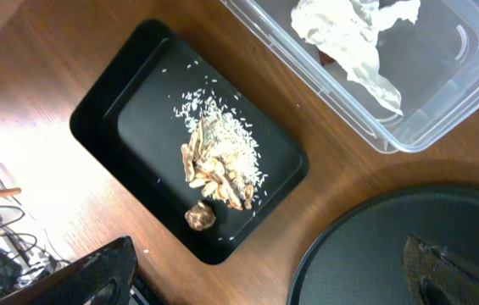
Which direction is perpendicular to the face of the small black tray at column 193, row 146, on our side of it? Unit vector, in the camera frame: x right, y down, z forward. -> x=-0.25, y=0.07, z=-0.97
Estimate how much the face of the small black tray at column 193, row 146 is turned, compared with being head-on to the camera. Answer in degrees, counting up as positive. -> -3
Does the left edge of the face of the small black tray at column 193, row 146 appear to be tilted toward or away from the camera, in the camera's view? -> away
